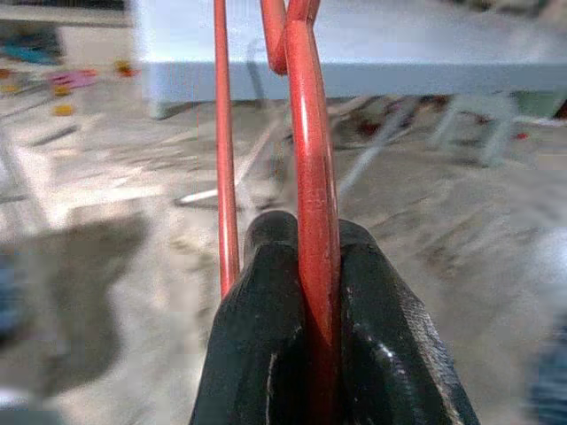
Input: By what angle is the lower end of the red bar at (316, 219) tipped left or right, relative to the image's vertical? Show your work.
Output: Ends: lower (332, 423); upper (300, 20)
Result: 4 degrees right
